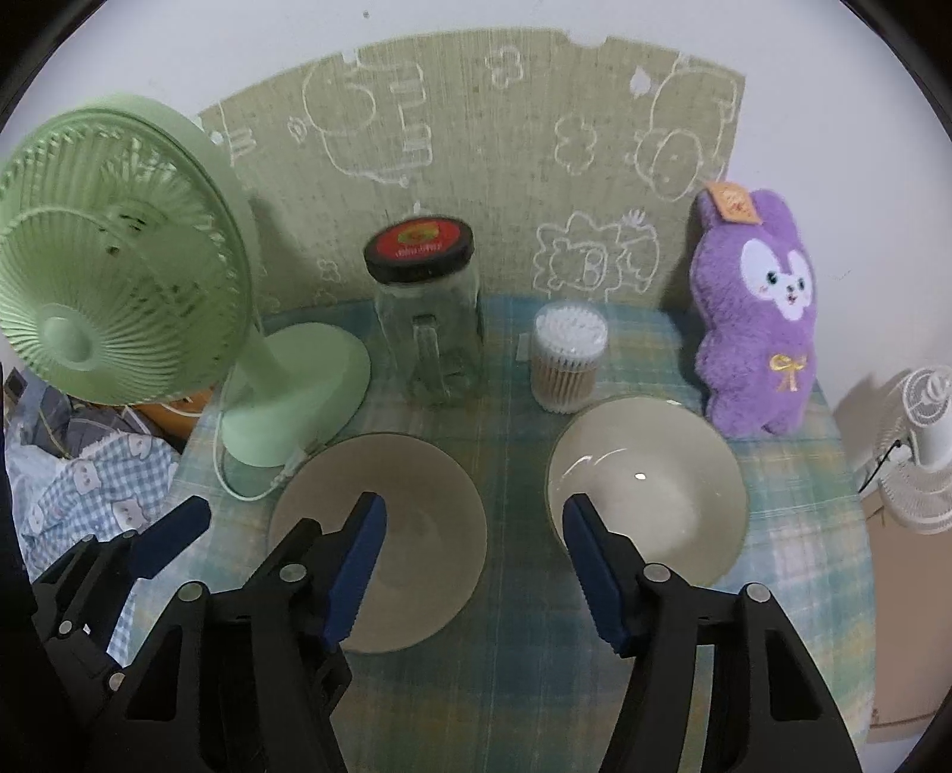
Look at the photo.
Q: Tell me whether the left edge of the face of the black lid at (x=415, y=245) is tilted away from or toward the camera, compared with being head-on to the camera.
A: Away from the camera.
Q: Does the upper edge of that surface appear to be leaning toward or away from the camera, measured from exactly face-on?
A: Away from the camera.
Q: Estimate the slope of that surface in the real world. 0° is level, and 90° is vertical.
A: 2°.
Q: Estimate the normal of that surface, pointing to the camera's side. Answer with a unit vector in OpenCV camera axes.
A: x=-0.07, y=-0.60, z=-0.80
